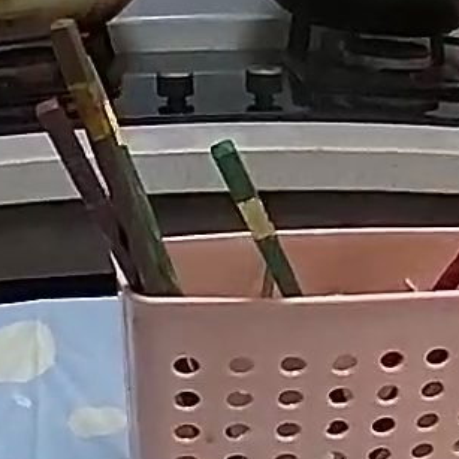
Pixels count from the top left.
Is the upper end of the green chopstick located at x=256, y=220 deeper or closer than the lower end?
closer
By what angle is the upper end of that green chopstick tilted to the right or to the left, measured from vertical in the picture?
25° left
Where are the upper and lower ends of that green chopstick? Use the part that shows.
x=219, y=141 and x=292, y=299
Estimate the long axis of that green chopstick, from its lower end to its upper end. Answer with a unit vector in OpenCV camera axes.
x=-0.31, y=-0.65, z=-0.69
